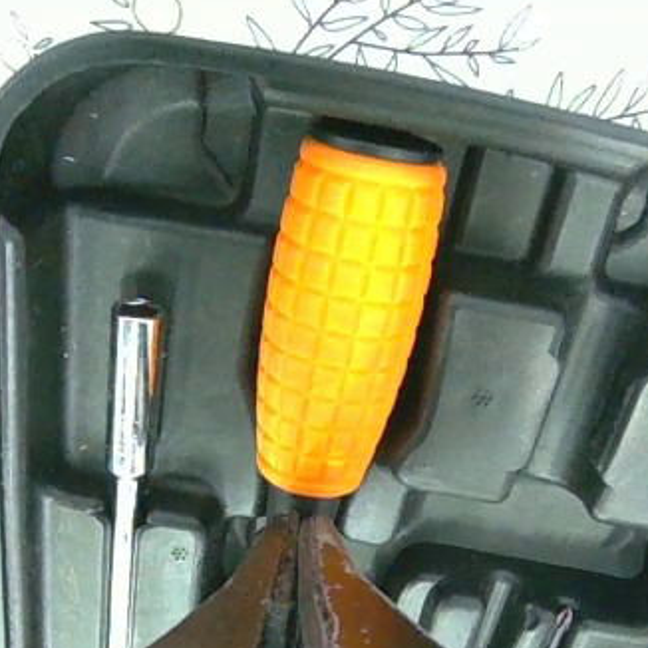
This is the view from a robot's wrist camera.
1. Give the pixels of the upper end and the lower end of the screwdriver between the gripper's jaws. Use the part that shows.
(x=377, y=126) and (x=308, y=499)
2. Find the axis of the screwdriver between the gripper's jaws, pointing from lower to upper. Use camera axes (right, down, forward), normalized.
x=0.16, y=-0.93, z=-0.33
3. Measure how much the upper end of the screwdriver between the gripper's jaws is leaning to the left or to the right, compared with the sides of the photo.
10° right
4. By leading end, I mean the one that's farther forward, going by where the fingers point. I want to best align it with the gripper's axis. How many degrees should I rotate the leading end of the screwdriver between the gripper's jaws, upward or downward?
turn it 67° down
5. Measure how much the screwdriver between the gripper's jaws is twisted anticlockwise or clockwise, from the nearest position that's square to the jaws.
10° clockwise
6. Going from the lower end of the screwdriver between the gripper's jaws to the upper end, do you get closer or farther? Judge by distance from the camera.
closer
